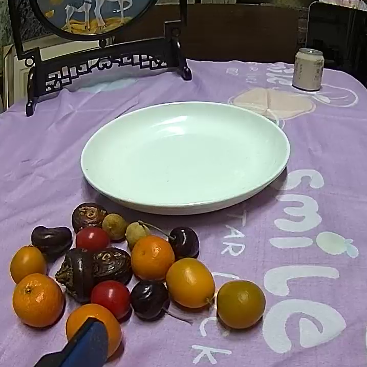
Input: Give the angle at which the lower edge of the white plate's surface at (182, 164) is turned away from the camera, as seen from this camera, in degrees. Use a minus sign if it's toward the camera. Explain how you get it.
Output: Normal (right, down, forward): x=-0.06, y=-0.80, z=-0.60
Result: -57
